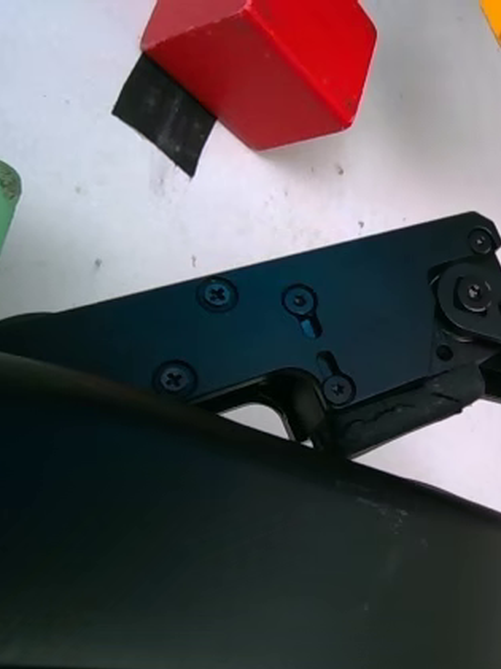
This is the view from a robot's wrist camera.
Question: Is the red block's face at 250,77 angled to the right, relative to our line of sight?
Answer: nope

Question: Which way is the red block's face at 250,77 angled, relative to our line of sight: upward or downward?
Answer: downward

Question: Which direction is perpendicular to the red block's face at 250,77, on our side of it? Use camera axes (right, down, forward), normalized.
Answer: x=-0.26, y=0.92, z=-0.29

